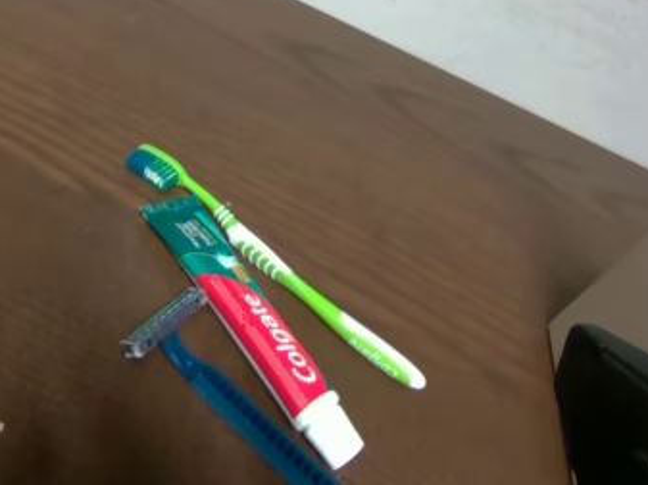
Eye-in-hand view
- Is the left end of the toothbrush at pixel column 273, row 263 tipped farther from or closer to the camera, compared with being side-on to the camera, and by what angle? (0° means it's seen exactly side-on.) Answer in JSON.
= {"direction": "farther", "degrees": 10}
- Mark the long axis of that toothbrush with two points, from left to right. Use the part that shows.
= column 139, row 145 and column 419, row 391
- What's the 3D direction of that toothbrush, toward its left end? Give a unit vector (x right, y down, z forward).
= [-0.76, -0.64, 0.12]
